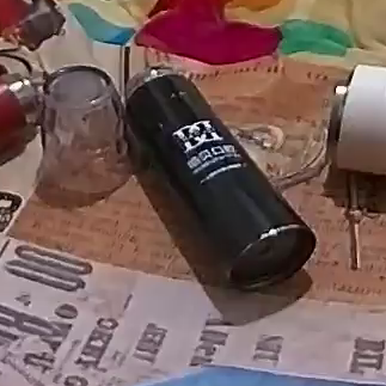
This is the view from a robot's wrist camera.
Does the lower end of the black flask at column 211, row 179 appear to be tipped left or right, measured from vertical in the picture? right
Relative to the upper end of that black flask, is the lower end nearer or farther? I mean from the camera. nearer
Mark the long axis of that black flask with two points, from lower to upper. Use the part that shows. column 289, row 276 and column 137, row 78
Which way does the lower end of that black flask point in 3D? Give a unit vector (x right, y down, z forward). x=0.44, y=0.65, z=-0.62
